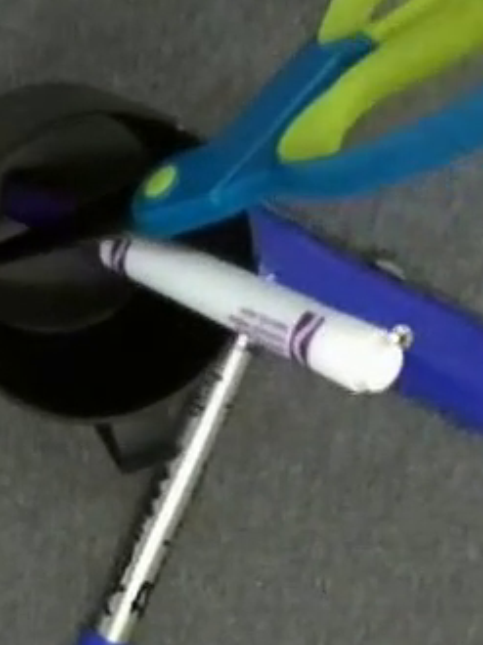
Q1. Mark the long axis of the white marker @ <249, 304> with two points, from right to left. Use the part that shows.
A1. <399, 372> and <103, 238>

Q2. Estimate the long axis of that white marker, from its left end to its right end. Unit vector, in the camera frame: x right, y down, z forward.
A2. [0.71, 0.35, -0.61]

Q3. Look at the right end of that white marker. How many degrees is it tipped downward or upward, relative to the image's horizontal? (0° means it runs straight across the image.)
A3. 24 degrees downward

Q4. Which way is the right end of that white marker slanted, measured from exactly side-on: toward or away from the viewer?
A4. Toward the viewer

